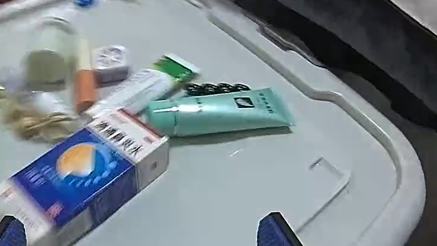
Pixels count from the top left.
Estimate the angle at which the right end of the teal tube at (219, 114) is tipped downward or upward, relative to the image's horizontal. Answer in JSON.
{"direction": "up", "degrees": 6}

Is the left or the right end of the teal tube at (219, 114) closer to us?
left

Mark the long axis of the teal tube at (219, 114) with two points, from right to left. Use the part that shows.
(292, 106) and (146, 122)

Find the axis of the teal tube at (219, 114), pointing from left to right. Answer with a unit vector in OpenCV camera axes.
[0.91, -0.11, 0.39]

